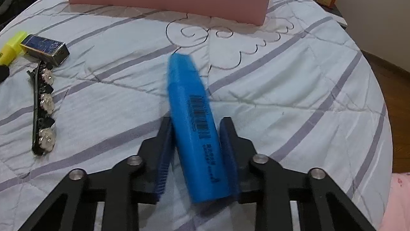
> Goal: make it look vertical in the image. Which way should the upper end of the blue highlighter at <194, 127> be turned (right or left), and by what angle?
Turn it right by 13°.
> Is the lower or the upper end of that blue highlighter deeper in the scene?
Upper.
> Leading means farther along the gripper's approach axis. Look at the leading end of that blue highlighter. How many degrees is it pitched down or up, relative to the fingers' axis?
Up by 38°.
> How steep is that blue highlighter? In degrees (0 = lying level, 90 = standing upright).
6°.
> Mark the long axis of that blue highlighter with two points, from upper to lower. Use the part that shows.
<178, 52> and <211, 200>
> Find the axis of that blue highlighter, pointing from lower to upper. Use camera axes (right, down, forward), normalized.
[-0.23, -0.89, 0.40]
